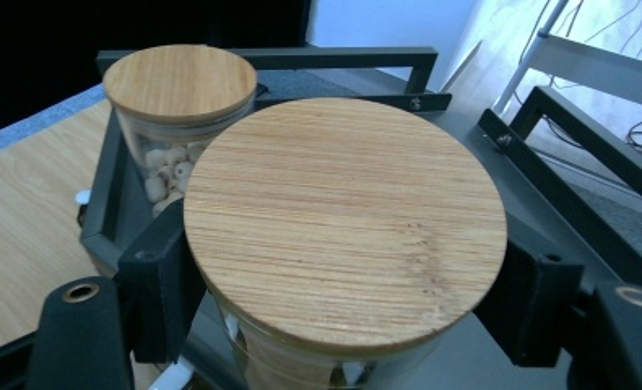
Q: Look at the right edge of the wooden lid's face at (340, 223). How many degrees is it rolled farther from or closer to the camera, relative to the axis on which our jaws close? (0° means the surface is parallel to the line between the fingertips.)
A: 0 degrees
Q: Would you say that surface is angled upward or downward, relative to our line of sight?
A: up
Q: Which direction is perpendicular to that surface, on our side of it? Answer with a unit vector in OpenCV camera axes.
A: x=0.07, y=-0.65, z=-0.75
